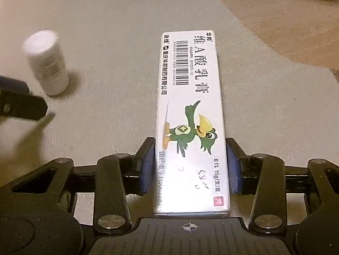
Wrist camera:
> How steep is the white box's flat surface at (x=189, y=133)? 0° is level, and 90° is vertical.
1 degree.
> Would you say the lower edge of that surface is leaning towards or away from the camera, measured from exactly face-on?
Towards.
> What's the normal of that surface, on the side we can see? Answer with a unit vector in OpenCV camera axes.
(-0.11, -0.43, -0.90)
